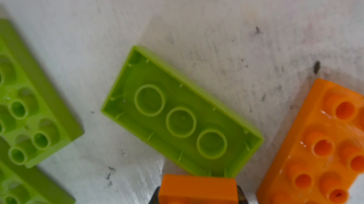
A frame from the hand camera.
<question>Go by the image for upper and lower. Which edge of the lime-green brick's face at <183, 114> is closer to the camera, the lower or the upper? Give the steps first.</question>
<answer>Normal (right, down, forward): (-0.20, 0.25, -0.95)
Result: upper</answer>
